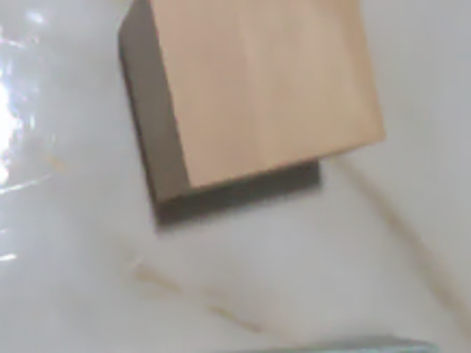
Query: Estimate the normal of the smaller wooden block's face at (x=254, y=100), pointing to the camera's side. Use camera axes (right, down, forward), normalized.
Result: [0.27, -0.10, -0.96]
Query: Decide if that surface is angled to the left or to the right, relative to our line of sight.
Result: Right.
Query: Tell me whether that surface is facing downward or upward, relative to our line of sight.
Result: Up.
